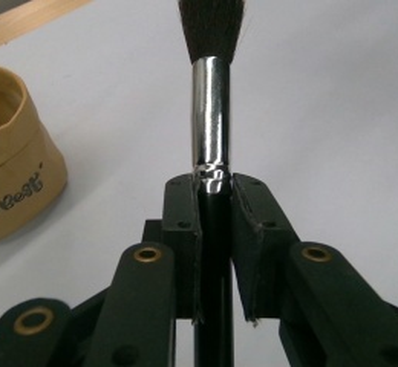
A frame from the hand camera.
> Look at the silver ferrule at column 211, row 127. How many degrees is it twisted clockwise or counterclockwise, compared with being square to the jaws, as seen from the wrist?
0 degrees
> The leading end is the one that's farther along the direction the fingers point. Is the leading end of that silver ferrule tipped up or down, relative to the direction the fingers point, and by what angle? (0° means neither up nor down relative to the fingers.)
Up by 63 degrees
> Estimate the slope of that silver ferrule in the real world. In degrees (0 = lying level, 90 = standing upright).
25 degrees
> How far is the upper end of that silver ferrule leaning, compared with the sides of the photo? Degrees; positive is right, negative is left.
-1
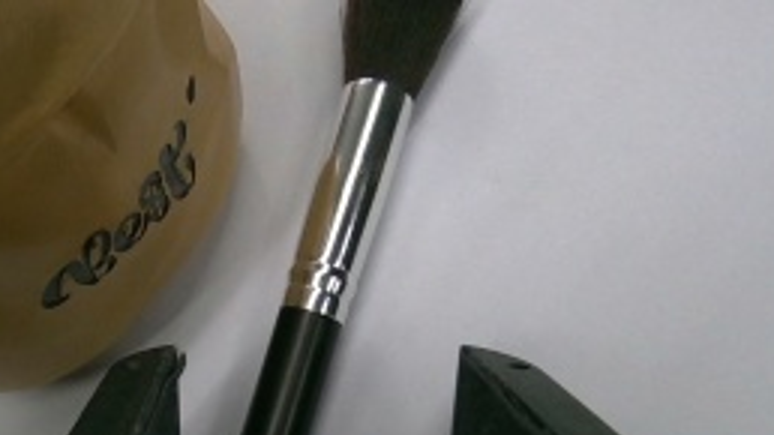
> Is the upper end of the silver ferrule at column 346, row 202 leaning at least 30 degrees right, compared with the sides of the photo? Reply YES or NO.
NO
